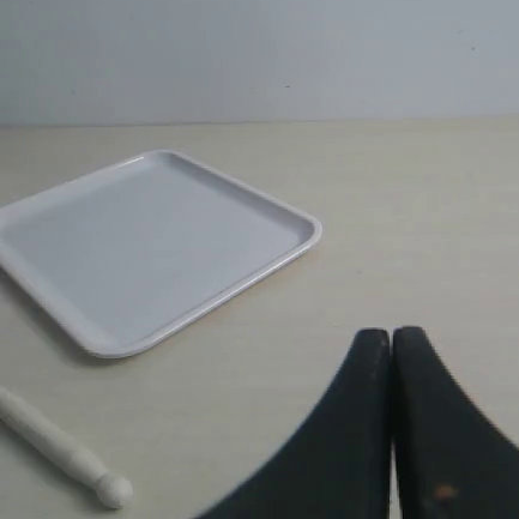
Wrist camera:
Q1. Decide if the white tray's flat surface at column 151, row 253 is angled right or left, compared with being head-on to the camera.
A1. Left.

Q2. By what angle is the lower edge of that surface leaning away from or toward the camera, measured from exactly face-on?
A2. Toward the camera by 56 degrees.

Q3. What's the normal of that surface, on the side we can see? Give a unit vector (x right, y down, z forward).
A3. (-0.13, -0.80, -0.58)

